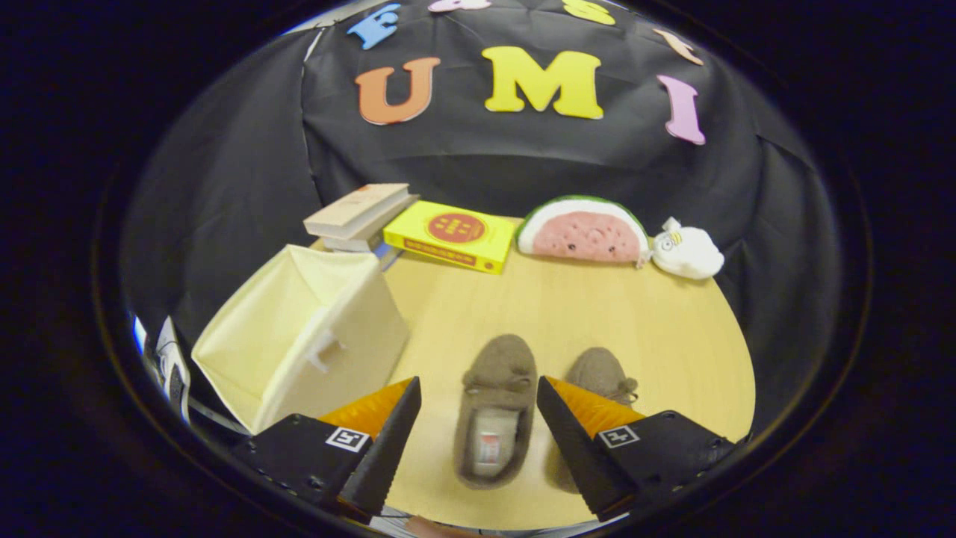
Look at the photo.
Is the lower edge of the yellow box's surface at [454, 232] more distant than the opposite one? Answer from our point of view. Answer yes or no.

No

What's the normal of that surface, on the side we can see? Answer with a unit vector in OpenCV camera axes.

x=0.13, y=-0.71, z=-0.69

